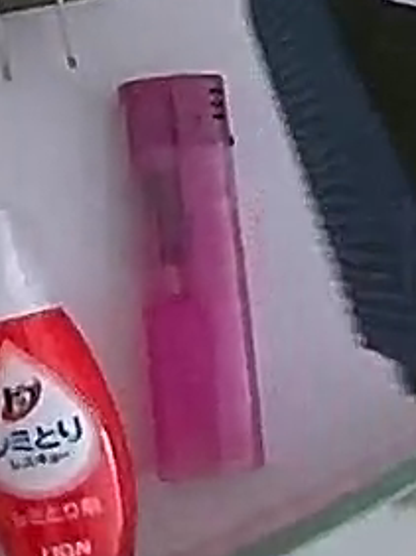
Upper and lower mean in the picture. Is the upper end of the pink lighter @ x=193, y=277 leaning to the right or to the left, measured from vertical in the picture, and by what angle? 6 degrees left
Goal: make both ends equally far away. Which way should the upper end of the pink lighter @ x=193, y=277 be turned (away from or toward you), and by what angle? turn it 2 degrees toward me
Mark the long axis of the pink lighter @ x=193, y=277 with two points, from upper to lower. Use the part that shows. x=171, y=73 and x=211, y=478
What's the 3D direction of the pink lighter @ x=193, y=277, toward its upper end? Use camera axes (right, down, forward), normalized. [-0.12, -0.99, 0.03]
